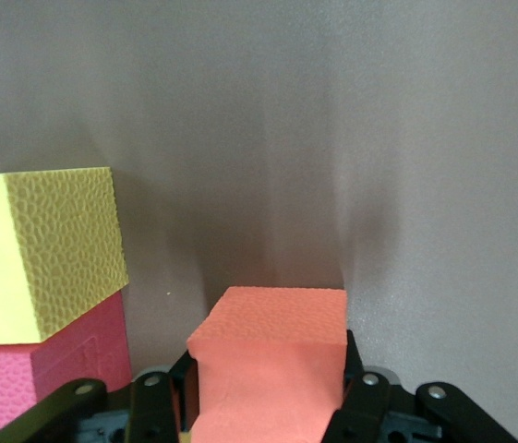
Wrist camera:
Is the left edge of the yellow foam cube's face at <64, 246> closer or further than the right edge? Closer.
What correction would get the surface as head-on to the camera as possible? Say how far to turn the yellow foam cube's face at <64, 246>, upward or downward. Turn it downward by 3 degrees.
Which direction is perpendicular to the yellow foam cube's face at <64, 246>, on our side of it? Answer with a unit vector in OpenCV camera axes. (0.98, -0.06, -0.19)
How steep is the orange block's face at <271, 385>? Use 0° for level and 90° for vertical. 2 degrees.
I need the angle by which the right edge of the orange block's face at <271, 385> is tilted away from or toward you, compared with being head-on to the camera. Toward me by 10 degrees.
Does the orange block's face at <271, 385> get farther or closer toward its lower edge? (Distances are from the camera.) Farther.
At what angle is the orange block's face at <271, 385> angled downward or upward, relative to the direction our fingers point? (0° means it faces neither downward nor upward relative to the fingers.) Downward by 5 degrees.
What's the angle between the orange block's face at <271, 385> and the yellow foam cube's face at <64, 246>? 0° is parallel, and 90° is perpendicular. 89 degrees.
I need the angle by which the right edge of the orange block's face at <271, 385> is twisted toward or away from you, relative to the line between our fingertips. Toward me by 5 degrees.
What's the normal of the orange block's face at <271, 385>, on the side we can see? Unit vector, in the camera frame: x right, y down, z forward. (-0.19, 0.16, -0.97)
